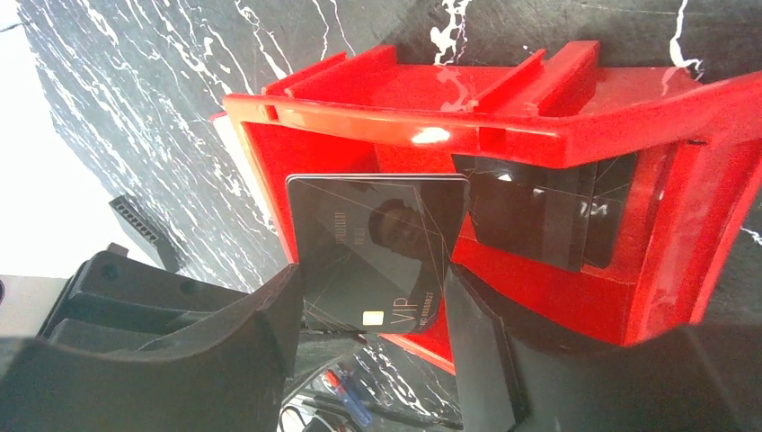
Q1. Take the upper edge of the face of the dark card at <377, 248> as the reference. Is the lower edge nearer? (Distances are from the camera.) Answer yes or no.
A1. No

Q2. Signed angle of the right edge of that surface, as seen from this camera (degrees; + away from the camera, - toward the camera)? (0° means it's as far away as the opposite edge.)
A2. -5

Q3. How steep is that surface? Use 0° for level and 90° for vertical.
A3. 35 degrees

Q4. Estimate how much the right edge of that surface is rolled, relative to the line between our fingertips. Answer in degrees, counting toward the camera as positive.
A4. 5

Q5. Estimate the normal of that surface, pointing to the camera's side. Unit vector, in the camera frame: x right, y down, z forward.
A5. (-0.07, 0.50, -0.86)

